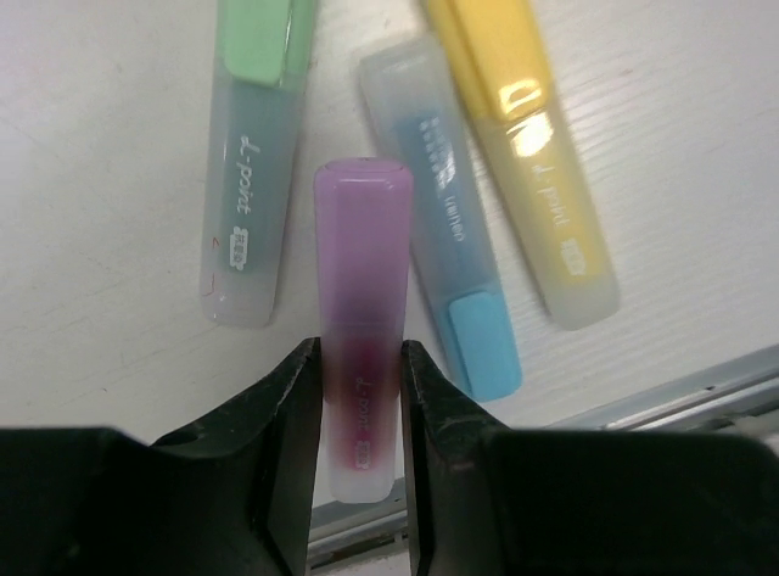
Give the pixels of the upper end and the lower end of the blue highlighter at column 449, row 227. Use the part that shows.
column 401, row 44 and column 493, row 399

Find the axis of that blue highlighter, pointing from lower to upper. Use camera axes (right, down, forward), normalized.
x=-0.29, y=-0.90, z=-0.34

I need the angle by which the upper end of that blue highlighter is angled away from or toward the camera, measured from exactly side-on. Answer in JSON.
{"direction": "toward", "degrees": 17}

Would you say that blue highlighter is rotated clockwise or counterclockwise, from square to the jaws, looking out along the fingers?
counterclockwise

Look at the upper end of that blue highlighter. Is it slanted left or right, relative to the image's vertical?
left

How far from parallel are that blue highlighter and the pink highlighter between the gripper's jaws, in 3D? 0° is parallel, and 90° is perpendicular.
19 deg

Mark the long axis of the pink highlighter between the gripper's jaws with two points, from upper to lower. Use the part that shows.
column 362, row 158 and column 361, row 502

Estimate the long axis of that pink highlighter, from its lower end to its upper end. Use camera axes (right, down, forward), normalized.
x=0.03, y=-0.90, z=-0.44

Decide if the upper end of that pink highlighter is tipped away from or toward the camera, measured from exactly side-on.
toward

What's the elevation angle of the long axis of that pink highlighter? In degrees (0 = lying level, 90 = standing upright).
2 deg

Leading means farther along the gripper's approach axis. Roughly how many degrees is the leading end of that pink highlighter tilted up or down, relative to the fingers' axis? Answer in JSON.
{"direction": "up", "degrees": 66}

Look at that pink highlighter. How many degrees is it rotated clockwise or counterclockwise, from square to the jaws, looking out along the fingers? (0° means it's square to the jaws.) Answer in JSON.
{"direction": "clockwise", "degrees": 1}

